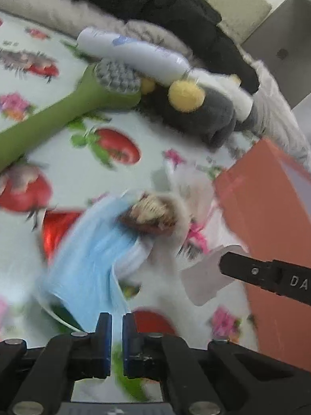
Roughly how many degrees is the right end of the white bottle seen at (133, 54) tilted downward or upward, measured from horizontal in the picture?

21 degrees down.

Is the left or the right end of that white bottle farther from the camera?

Left.

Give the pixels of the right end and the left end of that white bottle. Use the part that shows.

(186, 77) and (78, 35)

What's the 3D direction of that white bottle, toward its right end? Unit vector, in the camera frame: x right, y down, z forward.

(0.82, 0.55, -0.18)

